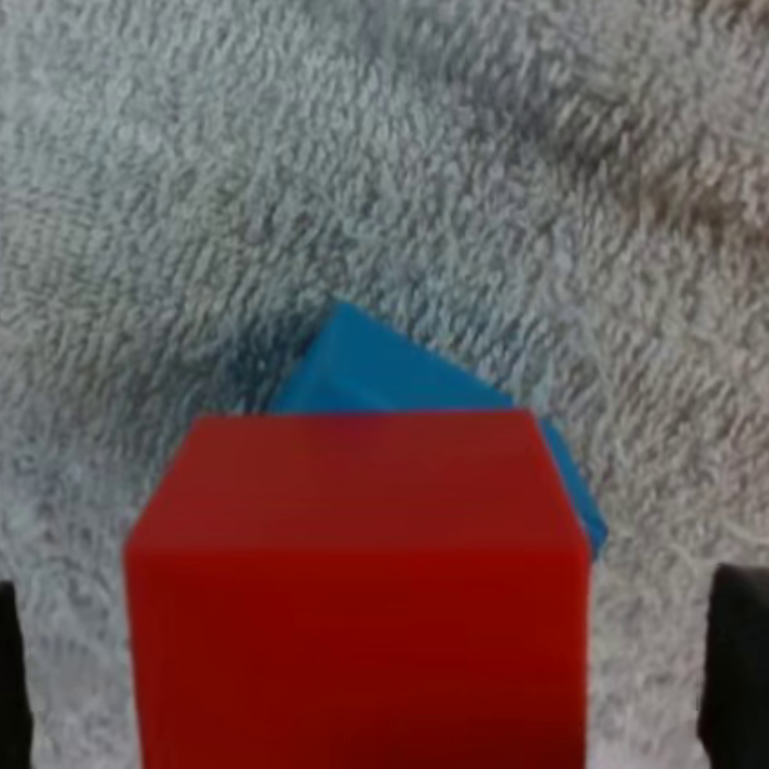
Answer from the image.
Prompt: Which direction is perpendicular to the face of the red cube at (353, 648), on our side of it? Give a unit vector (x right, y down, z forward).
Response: [0.05, 0.22, -0.98]

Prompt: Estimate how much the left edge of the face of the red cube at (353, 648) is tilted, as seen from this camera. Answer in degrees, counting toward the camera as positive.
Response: 1

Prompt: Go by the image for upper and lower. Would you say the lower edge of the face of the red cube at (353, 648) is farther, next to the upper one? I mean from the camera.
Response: yes

